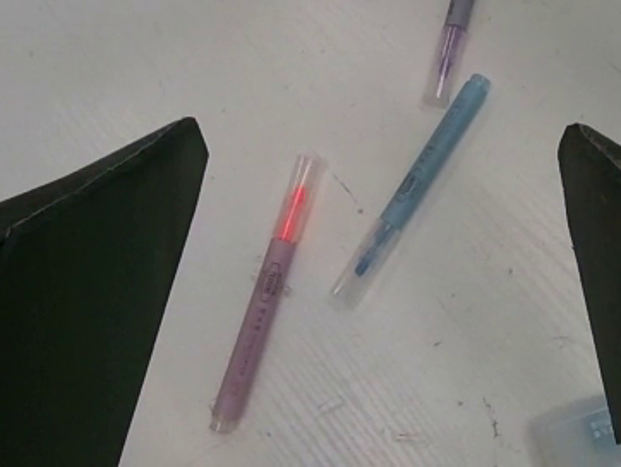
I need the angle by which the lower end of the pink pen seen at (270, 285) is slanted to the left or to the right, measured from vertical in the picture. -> 18 degrees to the left
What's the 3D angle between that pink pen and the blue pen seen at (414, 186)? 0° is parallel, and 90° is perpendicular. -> 18 degrees
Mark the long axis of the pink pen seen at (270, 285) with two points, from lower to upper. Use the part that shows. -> (221, 432) and (313, 156)
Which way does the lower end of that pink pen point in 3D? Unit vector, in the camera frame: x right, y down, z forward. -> [-0.30, 0.95, -0.07]
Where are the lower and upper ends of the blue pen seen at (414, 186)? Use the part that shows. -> (340, 301) and (484, 77)
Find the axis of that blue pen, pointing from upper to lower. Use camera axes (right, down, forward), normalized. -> [-0.56, 0.83, 0.07]
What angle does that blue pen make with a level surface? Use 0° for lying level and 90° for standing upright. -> 2 degrees
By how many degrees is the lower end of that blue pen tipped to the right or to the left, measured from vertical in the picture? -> 33 degrees to the left
